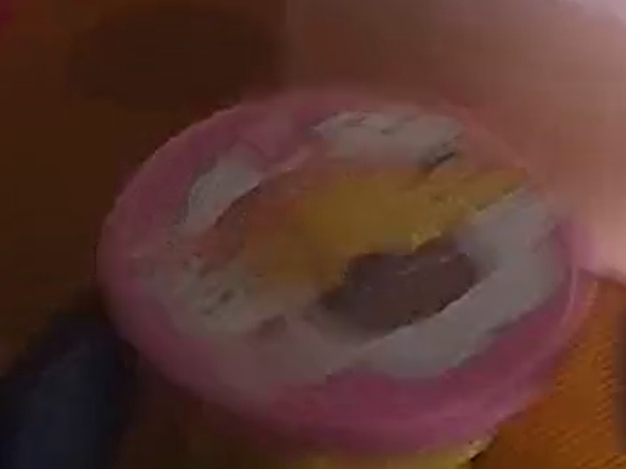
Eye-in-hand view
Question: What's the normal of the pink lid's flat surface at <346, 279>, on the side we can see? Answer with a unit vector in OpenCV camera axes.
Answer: (-0.01, -0.66, -0.75)

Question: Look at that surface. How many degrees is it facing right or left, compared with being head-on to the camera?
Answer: 0 degrees

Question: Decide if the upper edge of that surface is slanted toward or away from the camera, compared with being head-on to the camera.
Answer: away from the camera

